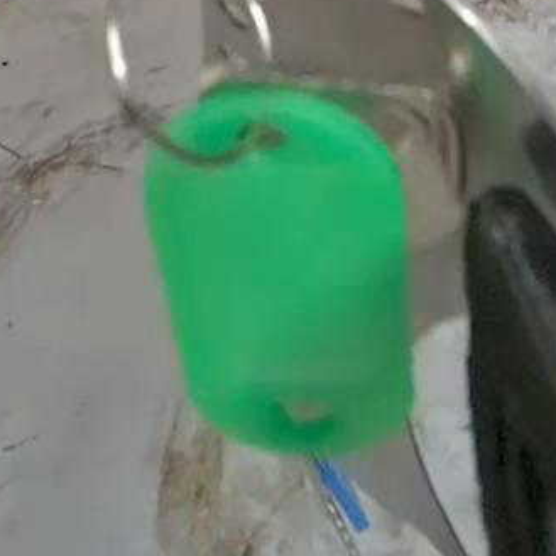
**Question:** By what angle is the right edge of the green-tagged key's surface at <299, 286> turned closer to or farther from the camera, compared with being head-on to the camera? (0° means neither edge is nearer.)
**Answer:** 5 deg closer

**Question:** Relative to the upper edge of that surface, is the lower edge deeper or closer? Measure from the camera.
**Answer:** deeper

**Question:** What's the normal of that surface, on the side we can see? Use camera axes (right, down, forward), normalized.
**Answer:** (-0.07, 0.67, -0.74)

